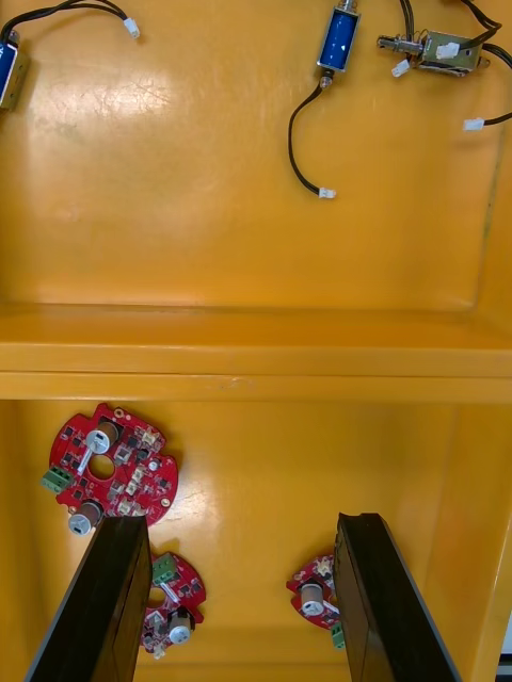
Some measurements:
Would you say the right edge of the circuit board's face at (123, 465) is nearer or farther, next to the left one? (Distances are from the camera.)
nearer
